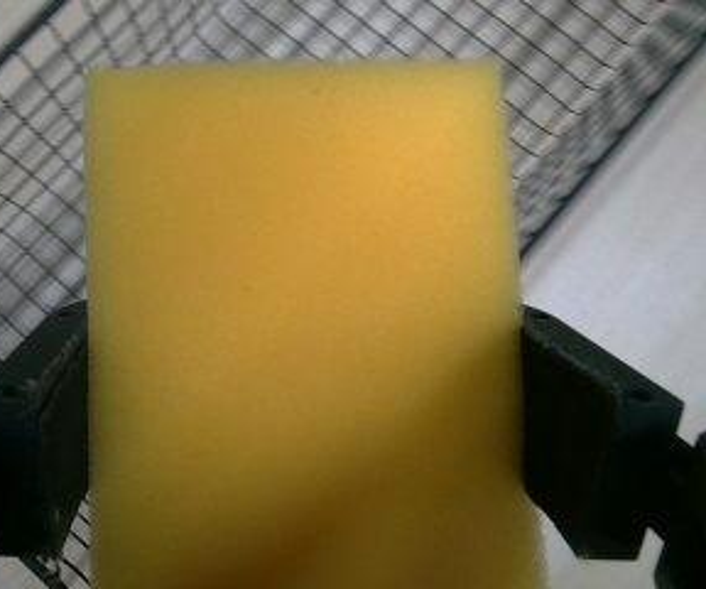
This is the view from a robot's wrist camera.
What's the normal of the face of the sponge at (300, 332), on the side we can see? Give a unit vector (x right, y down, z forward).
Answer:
x=0.24, y=-0.03, z=-0.97
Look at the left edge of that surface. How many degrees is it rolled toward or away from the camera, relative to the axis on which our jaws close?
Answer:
3° toward the camera
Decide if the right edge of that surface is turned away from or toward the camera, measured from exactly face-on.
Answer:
away from the camera
